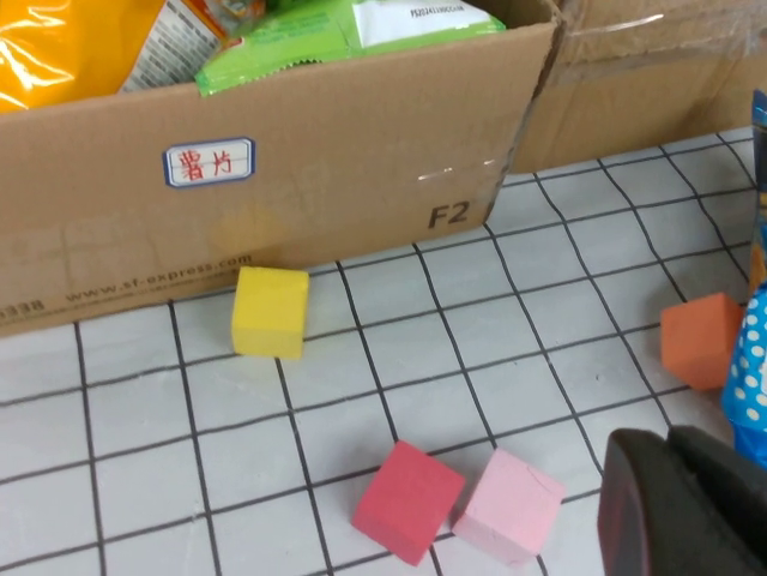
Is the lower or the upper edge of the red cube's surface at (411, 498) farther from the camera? upper
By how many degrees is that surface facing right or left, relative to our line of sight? right by 8°
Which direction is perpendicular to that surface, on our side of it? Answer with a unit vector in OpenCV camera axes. (0.10, -0.51, -0.86)
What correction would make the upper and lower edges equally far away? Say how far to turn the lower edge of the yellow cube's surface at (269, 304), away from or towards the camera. turn it away from the camera by 28°
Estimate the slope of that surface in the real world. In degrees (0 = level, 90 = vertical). 4°
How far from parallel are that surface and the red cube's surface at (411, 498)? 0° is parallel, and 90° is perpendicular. 2°
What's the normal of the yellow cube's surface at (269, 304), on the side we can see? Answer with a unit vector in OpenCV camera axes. (0.10, -0.48, -0.87)
